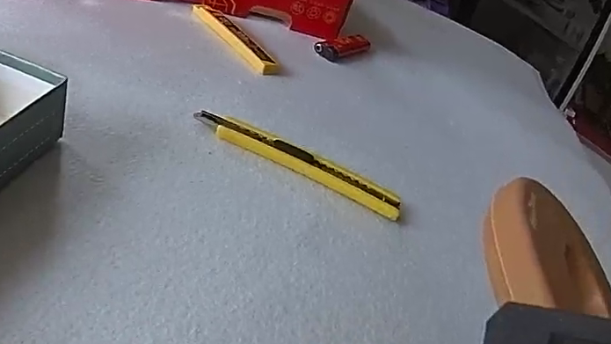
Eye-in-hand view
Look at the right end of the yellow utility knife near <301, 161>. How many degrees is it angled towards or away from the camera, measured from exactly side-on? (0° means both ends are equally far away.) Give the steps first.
Ends: right <403, 213>; left <197, 115>
Axis, left to right (right, down, forward): [0.91, 0.41, 0.03]
Result: Away by 1 degree
